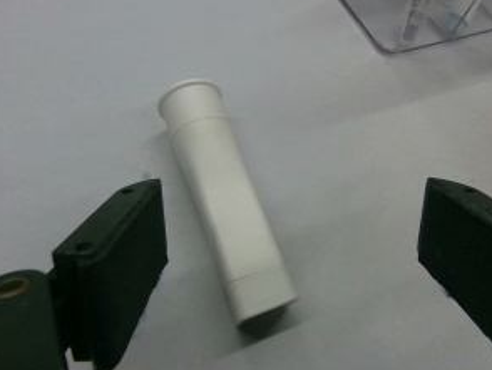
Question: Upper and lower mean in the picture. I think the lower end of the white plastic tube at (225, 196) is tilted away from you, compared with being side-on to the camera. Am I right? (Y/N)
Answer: N

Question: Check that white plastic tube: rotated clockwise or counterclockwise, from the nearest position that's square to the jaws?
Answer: counterclockwise

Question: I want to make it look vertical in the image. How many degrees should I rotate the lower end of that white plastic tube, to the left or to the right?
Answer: turn it to the left by 20°

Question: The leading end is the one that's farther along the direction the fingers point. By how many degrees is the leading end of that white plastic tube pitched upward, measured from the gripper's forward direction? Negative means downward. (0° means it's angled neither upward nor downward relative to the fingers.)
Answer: 48

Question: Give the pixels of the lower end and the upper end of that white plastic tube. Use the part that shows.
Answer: (267, 312) and (185, 81)

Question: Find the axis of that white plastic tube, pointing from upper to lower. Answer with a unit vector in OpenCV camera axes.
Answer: x=0.33, y=0.86, z=-0.39

